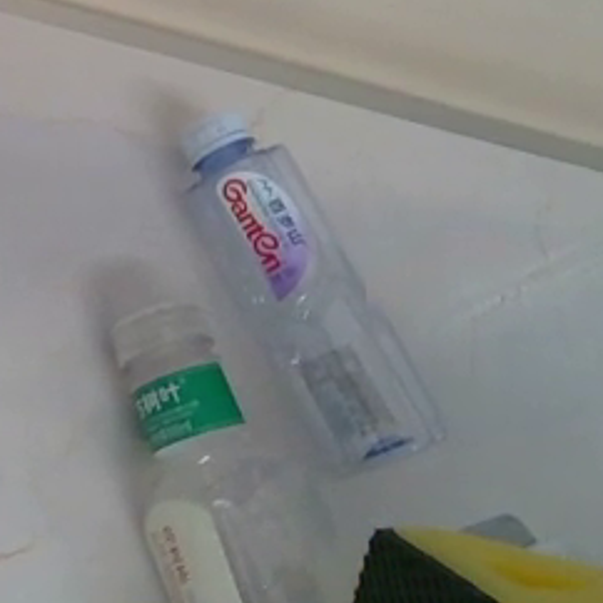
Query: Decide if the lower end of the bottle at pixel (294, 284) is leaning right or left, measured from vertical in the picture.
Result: Right.
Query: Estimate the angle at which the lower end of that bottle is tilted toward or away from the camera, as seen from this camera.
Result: Toward the camera by 3°.
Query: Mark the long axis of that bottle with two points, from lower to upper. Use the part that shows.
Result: (393, 459) and (204, 123)
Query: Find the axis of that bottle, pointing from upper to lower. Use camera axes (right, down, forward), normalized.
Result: [0.45, 0.89, -0.03]
